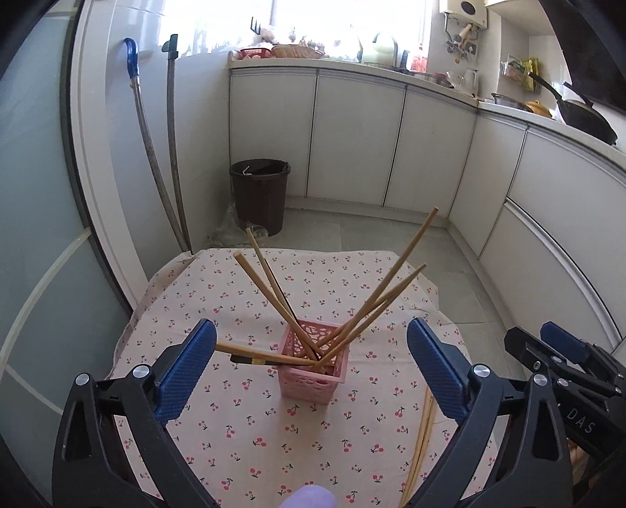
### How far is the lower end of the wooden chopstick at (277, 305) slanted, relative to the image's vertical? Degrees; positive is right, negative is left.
39

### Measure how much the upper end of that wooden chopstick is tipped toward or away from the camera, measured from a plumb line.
toward the camera by 2°

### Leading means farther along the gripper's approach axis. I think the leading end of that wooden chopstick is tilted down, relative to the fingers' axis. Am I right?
yep

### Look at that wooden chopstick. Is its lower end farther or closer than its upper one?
farther

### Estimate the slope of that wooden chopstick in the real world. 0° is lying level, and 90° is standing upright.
65°

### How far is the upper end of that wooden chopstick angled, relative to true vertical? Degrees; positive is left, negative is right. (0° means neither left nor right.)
25

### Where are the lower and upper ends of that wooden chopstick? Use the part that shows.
(320, 356) and (235, 251)

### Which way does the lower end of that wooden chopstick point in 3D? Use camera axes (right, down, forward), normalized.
x=0.35, y=0.70, z=0.62

